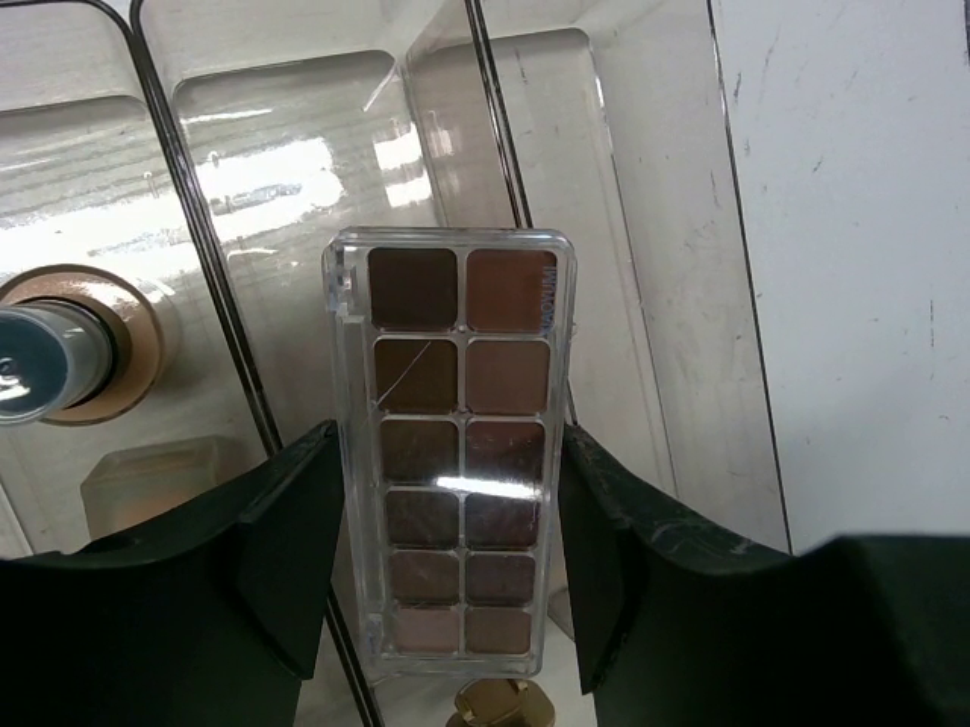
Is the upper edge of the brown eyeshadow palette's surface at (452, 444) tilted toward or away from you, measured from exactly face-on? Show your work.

Normal (right, down, forward): (0.02, 0.39, -0.92)
Result: toward me

